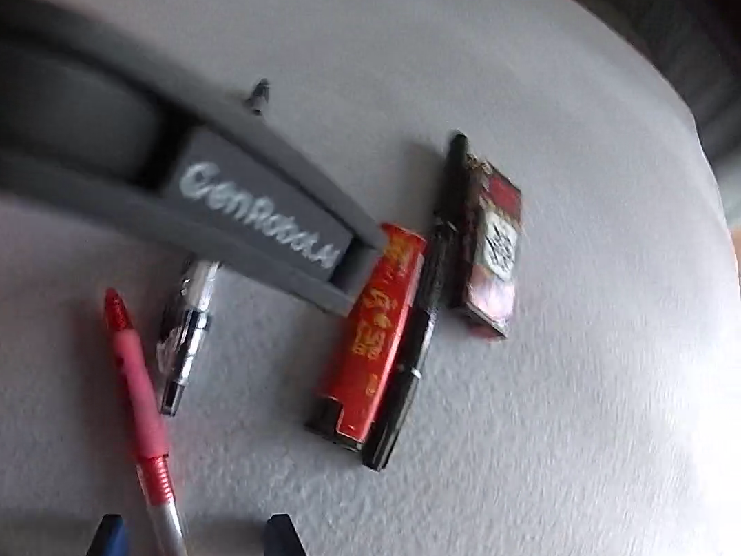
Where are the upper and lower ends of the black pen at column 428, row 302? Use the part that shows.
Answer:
column 461, row 133 and column 371, row 468
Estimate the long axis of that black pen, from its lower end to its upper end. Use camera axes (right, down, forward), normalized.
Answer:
x=0.30, y=-0.82, z=0.49
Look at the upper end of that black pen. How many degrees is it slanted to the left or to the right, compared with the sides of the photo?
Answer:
Right by 15 deg.
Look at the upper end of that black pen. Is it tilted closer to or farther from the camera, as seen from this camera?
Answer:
Farther.
